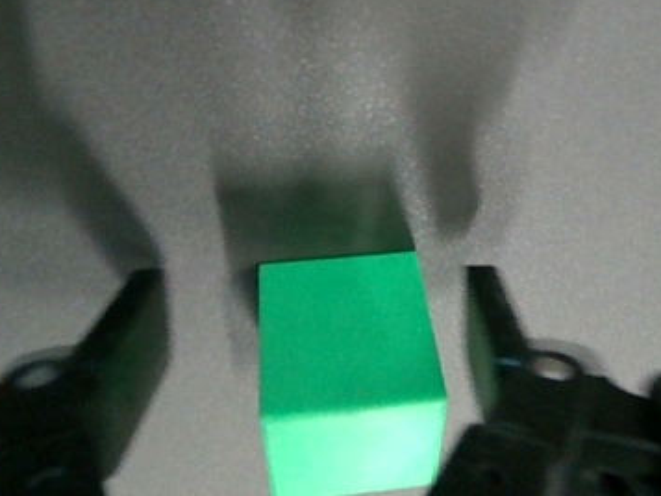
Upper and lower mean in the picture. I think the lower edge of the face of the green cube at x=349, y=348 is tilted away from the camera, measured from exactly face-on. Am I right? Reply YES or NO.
NO
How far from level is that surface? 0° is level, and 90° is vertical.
88 degrees
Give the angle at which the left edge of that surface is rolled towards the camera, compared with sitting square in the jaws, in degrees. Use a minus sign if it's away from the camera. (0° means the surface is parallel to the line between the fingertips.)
1
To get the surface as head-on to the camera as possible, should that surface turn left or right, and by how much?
turn it 1 degree right
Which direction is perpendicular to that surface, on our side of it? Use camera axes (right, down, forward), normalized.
(-0.03, -0.60, -0.80)
